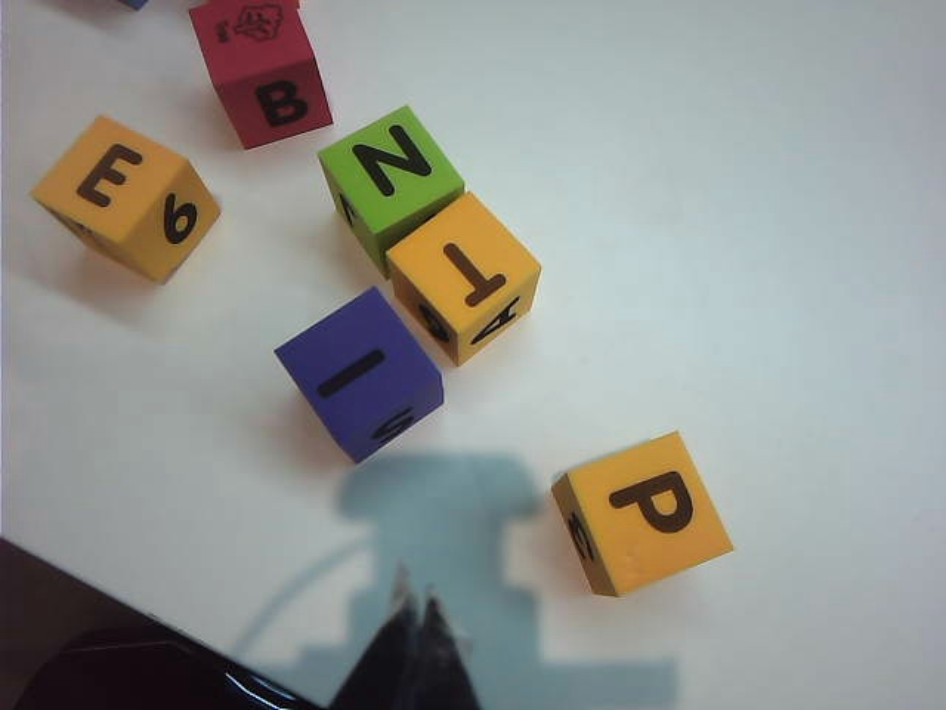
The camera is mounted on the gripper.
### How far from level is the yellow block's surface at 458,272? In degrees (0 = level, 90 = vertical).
0°

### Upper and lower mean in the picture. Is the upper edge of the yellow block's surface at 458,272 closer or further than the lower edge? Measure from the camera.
further

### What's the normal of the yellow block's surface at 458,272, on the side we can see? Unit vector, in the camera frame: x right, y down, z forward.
x=0.02, y=-0.31, z=-0.95

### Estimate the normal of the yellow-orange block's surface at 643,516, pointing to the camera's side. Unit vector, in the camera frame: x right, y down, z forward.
x=0.03, y=-0.32, z=-0.95

